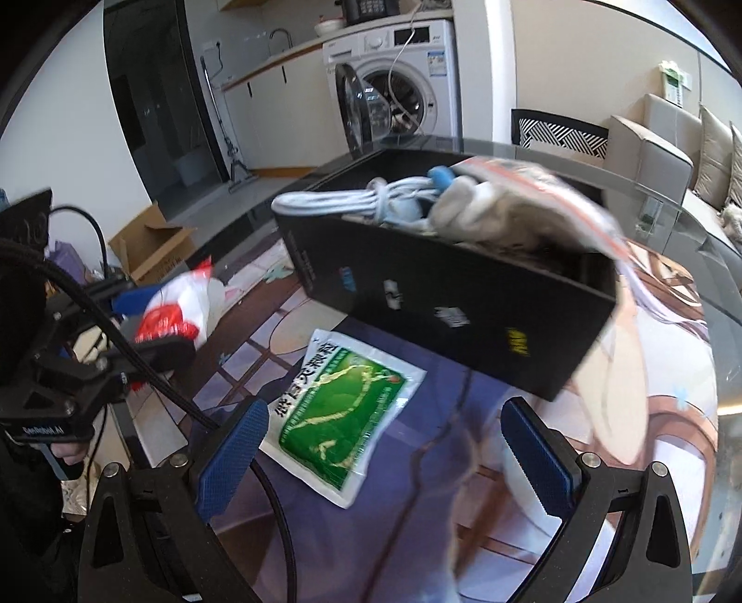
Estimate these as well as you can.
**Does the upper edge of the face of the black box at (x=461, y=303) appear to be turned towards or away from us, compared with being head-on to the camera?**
Towards

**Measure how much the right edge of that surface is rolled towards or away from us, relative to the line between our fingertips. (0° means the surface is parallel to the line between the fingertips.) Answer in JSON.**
{"direction": "towards", "degrees": 33}

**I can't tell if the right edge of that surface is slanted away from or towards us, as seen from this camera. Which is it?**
Towards

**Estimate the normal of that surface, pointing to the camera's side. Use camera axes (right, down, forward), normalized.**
(-0.57, 0.63, -0.52)

